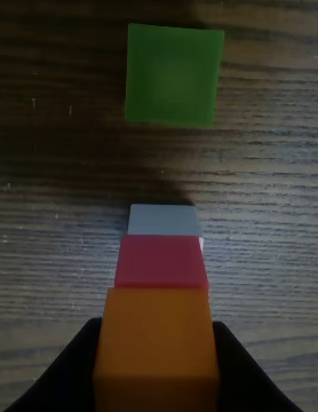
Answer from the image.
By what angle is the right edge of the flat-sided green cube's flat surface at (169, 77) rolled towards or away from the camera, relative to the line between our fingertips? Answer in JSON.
{"direction": "away", "degrees": 3}
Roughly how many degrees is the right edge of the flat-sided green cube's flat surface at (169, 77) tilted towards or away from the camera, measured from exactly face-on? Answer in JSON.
{"direction": "away", "degrees": 2}
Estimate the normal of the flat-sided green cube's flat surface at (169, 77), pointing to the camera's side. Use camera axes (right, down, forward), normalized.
[0.01, 0.37, -0.93]
